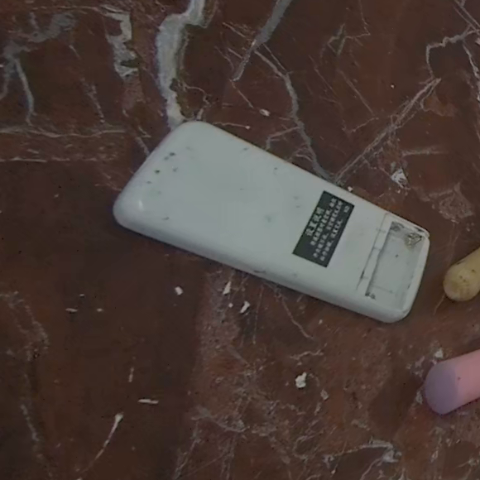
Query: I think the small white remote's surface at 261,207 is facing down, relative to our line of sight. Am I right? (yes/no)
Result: No.
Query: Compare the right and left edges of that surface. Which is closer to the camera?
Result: The left edge.
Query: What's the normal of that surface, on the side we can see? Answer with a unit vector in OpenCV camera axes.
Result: (0.38, -0.33, -0.86)
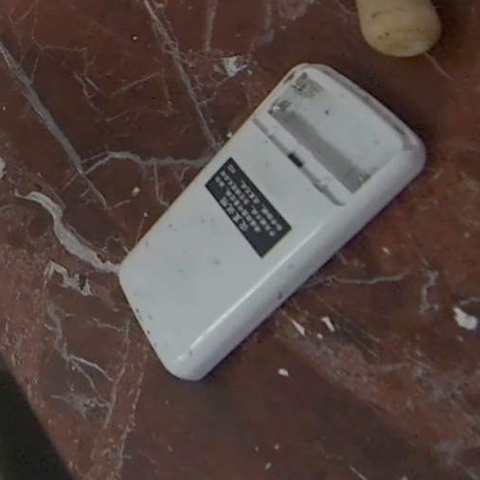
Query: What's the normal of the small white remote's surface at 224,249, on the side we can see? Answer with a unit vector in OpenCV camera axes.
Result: (-0.57, -0.17, -0.81)
